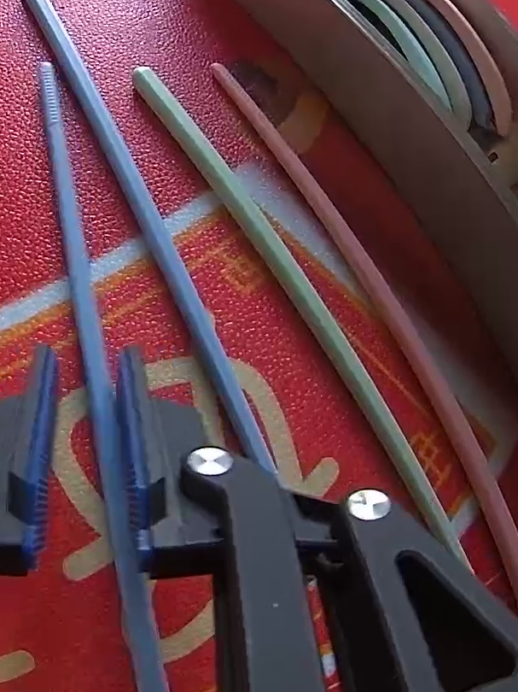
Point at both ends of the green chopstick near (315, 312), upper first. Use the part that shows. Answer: (136, 69) and (461, 568)
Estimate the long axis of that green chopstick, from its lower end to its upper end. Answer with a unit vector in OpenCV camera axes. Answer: x=-0.54, y=-0.84, z=0.03
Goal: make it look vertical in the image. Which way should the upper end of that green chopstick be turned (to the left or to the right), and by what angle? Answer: turn it 33 degrees to the right
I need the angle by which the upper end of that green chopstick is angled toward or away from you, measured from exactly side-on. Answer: 2 degrees away from me
